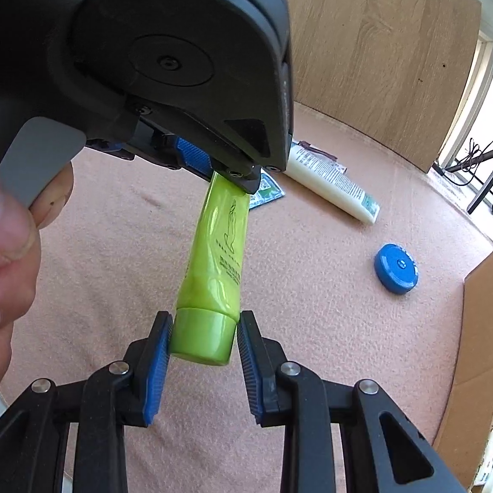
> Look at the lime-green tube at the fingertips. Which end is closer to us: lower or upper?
the lower end
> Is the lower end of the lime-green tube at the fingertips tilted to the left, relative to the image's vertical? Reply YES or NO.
YES
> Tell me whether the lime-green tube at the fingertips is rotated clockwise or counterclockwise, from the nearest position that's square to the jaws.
clockwise
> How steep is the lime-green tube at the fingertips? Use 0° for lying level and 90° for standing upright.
6 deg
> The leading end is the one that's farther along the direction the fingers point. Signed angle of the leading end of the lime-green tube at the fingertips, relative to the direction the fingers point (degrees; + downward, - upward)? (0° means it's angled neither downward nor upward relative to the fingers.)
-45
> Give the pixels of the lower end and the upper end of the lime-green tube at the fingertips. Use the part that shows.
(197, 362) and (230, 175)
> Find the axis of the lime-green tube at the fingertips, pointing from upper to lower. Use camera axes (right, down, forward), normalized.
x=-0.09, y=0.84, z=-0.53
